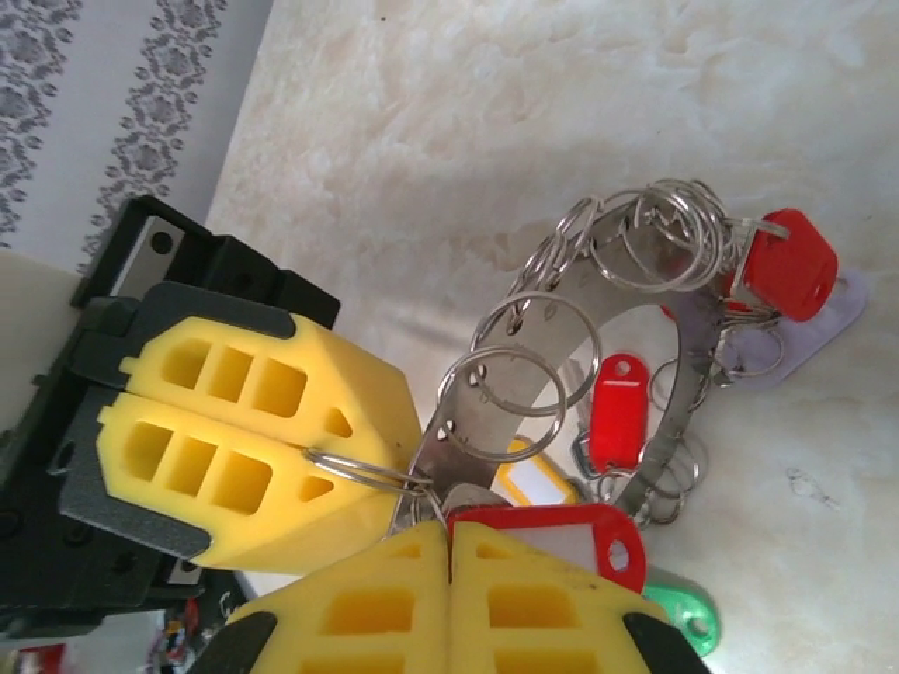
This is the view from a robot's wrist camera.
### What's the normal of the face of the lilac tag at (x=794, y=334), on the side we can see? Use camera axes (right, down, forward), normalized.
x=-0.71, y=-0.20, z=-0.68

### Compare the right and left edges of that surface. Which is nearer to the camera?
The right edge.

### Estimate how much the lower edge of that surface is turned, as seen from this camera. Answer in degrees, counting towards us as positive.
12

